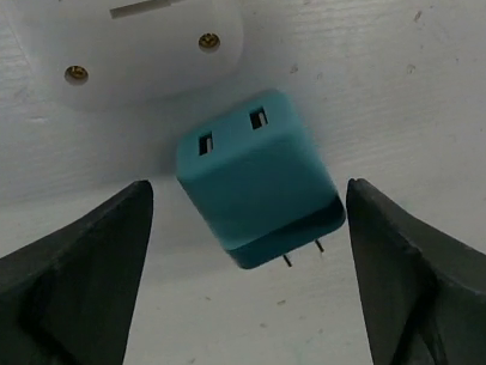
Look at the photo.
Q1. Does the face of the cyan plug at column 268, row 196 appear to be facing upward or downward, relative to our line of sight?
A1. Downward.

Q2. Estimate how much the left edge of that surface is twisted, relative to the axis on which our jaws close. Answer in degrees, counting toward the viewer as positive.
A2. 6

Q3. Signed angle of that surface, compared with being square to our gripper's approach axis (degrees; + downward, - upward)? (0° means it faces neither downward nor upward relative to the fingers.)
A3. -26

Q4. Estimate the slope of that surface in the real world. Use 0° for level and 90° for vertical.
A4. 8 deg.

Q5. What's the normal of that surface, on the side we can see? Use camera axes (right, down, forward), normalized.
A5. (0.05, 0.52, -0.85)

